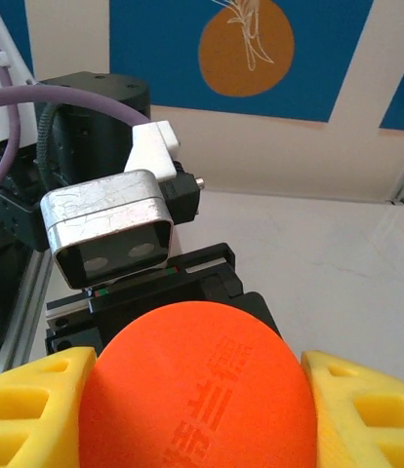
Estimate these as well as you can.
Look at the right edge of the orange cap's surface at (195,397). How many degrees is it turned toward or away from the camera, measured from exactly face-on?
2° away from the camera
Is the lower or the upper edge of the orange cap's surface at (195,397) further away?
the upper edge
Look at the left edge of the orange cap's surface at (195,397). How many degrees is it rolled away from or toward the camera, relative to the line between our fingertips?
3° toward the camera
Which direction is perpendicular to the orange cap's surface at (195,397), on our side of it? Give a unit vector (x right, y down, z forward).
[0.06, -0.52, -0.85]
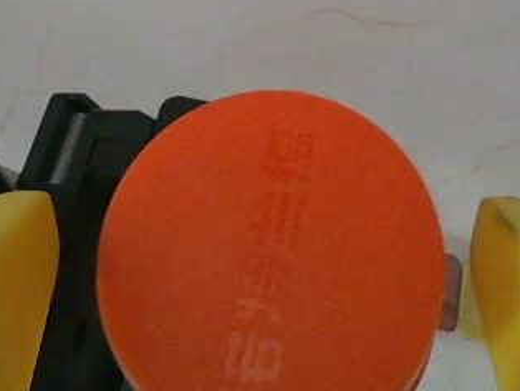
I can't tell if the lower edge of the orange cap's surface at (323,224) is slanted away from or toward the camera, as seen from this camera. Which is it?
toward the camera
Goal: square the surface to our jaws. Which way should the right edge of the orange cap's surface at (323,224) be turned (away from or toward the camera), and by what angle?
turn it 8° away from the camera
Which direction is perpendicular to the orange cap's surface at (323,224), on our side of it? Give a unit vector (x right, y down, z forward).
[-0.13, -0.18, -0.97]
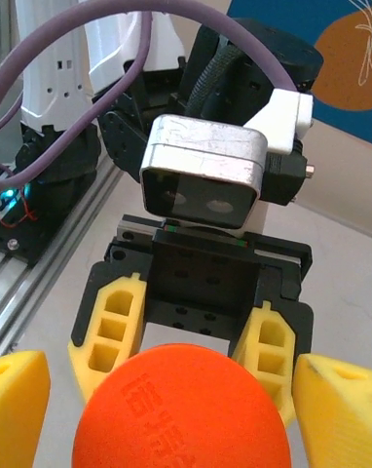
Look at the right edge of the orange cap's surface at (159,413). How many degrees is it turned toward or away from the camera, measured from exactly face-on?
4° toward the camera
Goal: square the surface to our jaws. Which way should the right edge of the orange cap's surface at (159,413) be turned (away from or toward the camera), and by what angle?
turn it 3° away from the camera
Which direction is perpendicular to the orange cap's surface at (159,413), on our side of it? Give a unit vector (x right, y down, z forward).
[-0.01, -0.36, -0.93]
